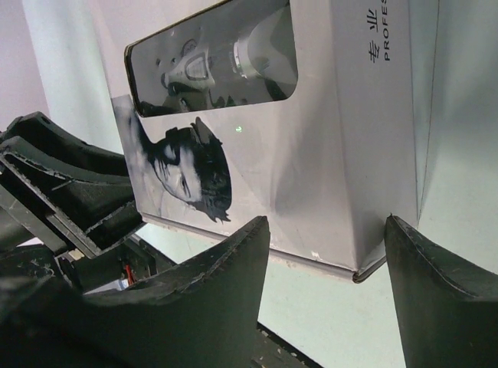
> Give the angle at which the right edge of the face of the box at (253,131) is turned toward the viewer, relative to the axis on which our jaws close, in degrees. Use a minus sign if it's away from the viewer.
37
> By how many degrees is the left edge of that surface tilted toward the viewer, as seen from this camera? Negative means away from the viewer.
-50
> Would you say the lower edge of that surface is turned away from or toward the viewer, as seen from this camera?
Away from the viewer.
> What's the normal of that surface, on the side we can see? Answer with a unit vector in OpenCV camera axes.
[-0.77, 0.22, -0.61]
